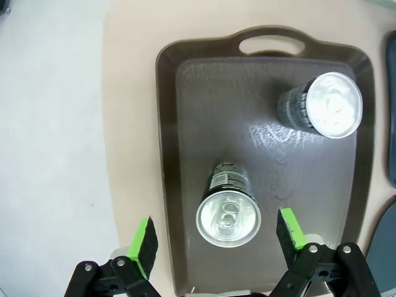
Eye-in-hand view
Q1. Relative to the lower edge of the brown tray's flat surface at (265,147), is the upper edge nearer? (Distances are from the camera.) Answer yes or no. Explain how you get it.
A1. Normal (right, down, forward): (-0.11, 0.17, -0.98)
Result: yes

